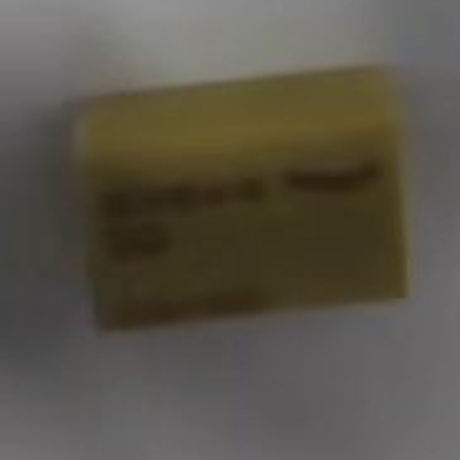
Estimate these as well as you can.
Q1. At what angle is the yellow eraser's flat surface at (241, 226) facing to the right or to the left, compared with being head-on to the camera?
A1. to the right by 6°

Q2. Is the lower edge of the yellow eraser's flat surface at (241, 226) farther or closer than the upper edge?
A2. farther

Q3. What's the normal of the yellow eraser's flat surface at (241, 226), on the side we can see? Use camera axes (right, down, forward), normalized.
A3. (0.09, 0.50, -0.86)

